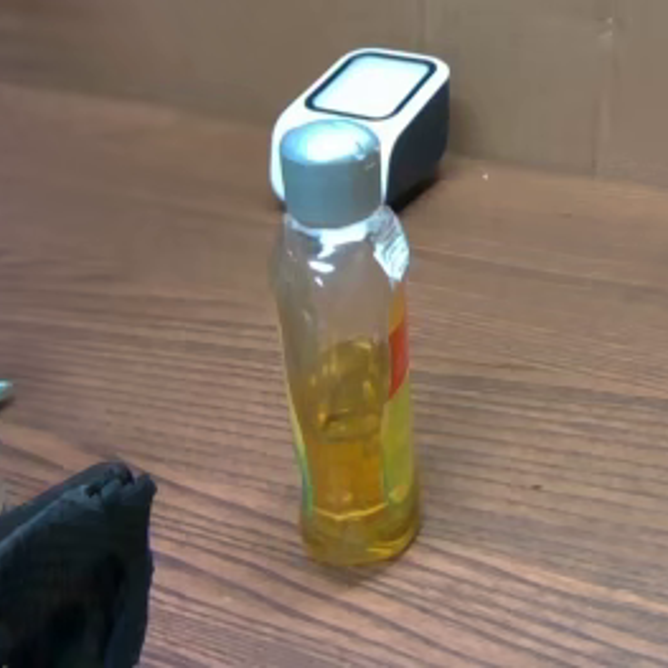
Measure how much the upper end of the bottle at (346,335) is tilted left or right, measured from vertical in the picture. 4° left
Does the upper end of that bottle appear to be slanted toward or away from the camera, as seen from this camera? toward
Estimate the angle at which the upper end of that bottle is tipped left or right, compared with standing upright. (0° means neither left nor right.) 1° right
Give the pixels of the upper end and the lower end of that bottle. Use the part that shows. (332,120) and (363,563)
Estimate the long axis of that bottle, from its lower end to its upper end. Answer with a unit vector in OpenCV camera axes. (-0.08, -0.88, -0.48)
